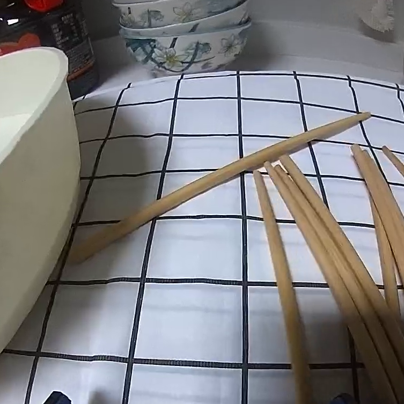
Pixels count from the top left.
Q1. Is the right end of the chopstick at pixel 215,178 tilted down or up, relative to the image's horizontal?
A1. Up.

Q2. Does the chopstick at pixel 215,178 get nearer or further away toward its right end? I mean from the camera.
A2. Further away.

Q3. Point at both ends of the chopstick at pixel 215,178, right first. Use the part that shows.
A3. 370,114 and 66,261

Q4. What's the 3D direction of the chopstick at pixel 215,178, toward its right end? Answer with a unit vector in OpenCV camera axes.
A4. (0.84, -0.45, 0.31)

